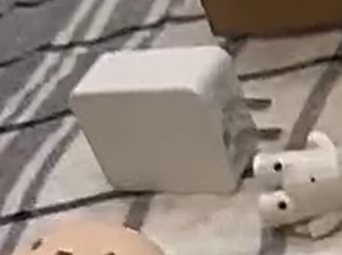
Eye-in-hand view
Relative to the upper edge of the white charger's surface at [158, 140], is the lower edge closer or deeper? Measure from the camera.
Deeper
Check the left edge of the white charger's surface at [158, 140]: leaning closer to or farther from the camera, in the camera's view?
Farther
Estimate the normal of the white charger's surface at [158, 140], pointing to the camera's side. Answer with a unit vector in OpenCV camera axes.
[-0.42, 0.62, -0.66]
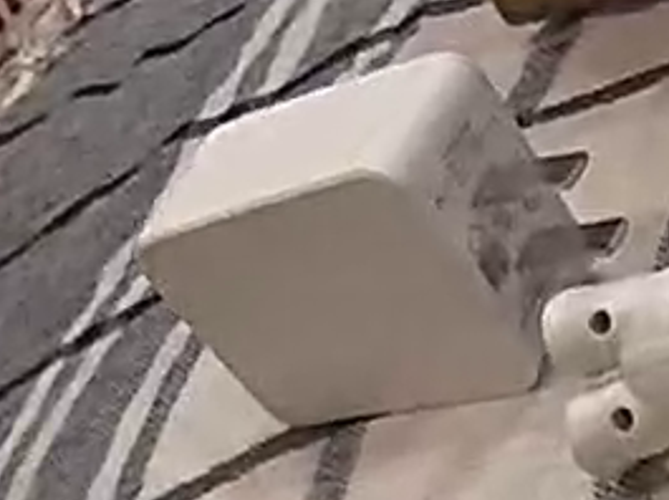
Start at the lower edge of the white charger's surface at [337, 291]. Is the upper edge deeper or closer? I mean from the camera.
Closer
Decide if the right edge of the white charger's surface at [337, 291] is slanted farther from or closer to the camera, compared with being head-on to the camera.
Closer
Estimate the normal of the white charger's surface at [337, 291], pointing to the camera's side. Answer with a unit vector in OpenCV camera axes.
[-0.41, 0.71, -0.57]
